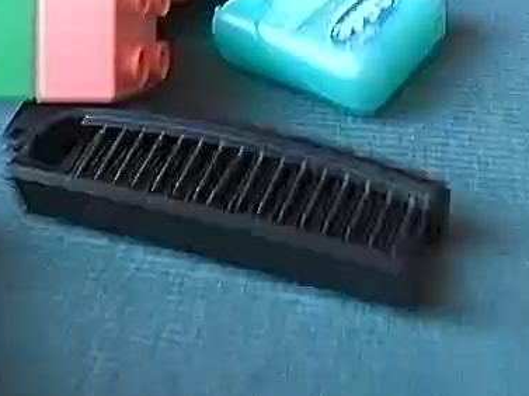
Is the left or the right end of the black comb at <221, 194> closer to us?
right

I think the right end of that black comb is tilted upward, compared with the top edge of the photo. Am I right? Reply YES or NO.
NO

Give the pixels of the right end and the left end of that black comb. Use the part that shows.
<439, 247> and <4, 141>

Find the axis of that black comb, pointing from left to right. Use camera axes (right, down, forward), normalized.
(0.91, 0.22, -0.34)

